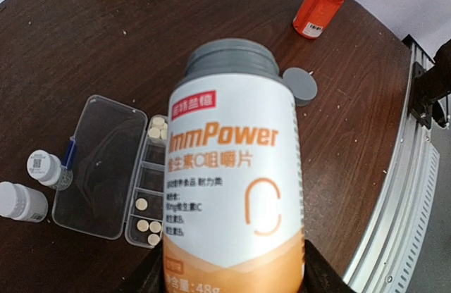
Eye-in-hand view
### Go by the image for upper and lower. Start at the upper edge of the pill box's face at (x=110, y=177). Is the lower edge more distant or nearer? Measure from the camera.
Nearer

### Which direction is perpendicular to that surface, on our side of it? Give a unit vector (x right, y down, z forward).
[0.20, -0.34, -0.92]

